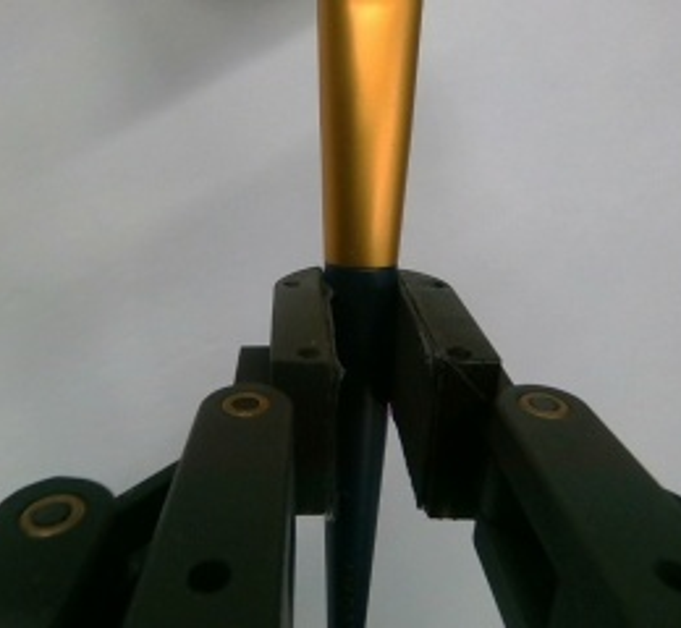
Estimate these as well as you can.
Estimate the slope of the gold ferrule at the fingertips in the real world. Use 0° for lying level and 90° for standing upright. 22°.
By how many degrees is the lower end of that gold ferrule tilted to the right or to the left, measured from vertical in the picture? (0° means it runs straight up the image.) To the left by 1°.
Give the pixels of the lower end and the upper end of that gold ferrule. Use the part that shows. (361,266) and (367,0)
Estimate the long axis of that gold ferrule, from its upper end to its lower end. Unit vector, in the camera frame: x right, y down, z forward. (-0.01, 0.94, 0.35)
